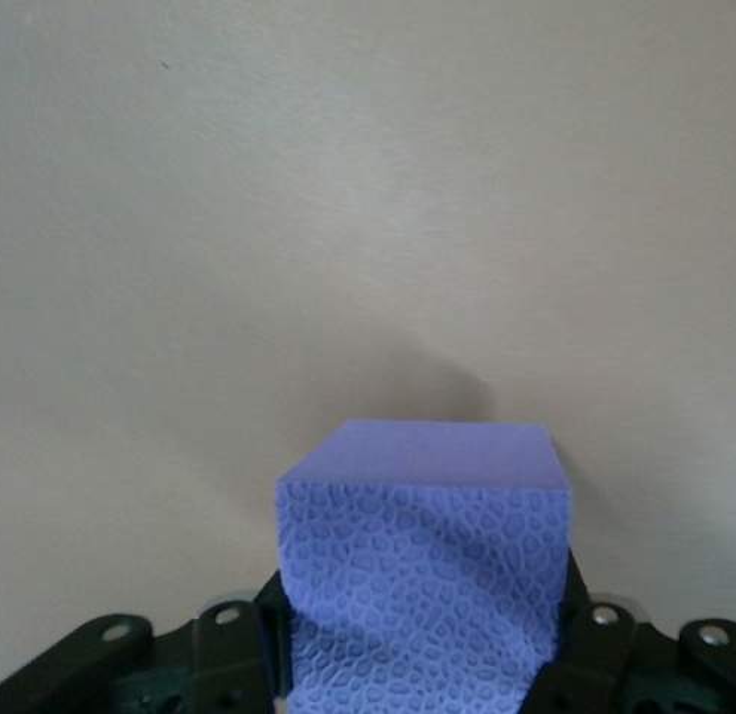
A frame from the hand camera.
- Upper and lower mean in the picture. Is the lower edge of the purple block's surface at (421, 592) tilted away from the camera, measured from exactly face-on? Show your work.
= Normal (right, down, forward): (-0.16, 0.14, -0.98)
Result: Yes.
